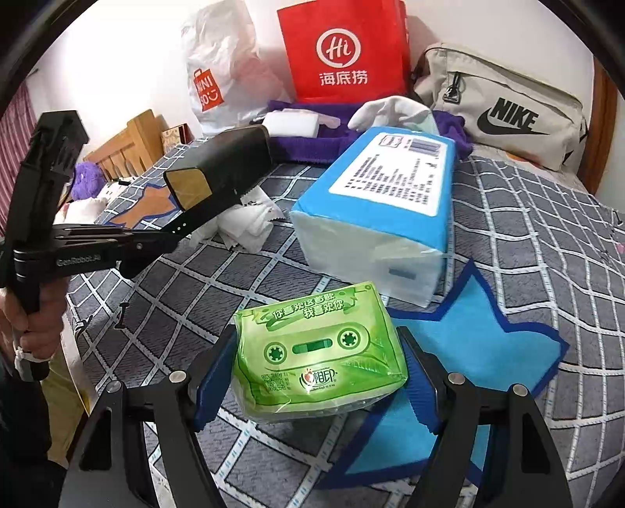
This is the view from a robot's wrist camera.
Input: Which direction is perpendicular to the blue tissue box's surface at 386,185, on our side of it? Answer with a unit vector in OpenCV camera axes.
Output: x=-0.17, y=-0.66, z=-0.74
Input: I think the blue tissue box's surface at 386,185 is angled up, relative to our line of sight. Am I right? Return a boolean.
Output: true
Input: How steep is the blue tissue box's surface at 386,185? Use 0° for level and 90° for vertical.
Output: 2°
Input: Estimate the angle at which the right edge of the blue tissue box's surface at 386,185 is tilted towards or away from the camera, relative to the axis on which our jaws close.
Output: 9° towards the camera
